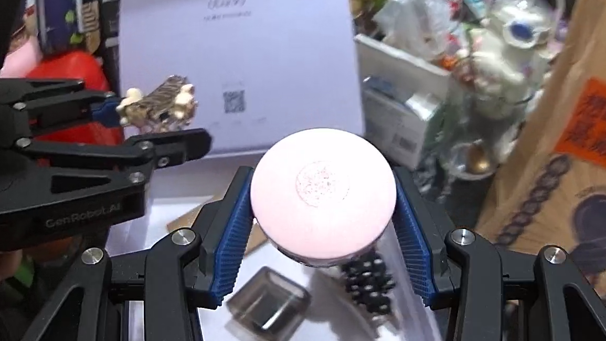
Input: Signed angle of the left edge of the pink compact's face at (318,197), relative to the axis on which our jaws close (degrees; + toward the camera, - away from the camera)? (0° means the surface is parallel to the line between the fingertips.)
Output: -1
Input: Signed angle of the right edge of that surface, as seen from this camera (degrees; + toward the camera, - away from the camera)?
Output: 2
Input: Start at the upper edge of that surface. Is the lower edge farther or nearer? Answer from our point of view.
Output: Nearer.
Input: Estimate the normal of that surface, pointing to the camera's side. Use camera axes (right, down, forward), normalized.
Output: [-0.07, -0.40, -0.91]
